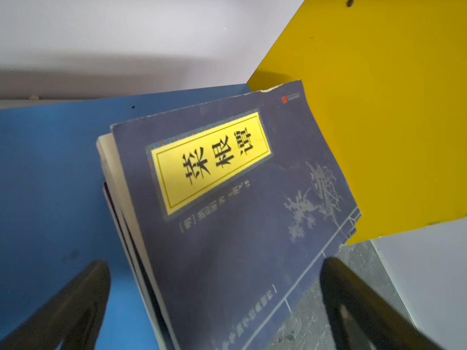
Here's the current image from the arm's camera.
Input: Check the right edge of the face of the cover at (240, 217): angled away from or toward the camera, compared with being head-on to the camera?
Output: away
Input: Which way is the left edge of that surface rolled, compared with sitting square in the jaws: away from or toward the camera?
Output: toward
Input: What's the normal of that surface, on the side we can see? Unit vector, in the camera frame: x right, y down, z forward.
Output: (0.63, -0.18, -0.76)
